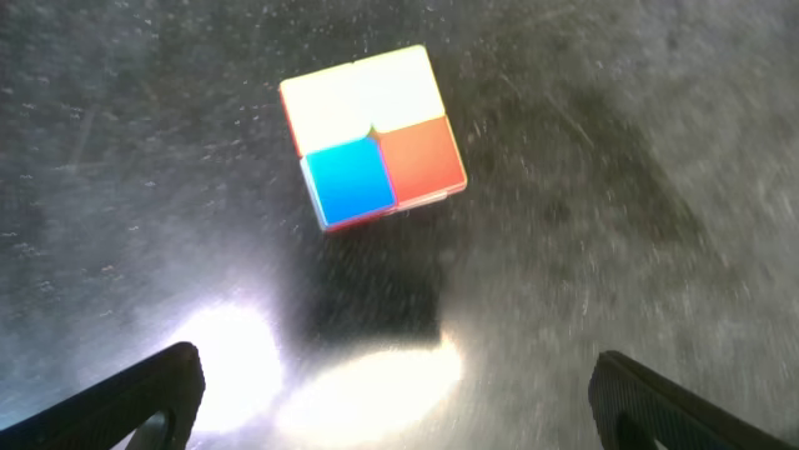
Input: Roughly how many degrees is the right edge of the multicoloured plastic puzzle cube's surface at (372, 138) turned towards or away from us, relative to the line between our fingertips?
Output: Away by 8 deg.
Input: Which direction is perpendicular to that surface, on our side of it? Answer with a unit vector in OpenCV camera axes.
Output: x=0.13, y=-0.05, z=-0.99
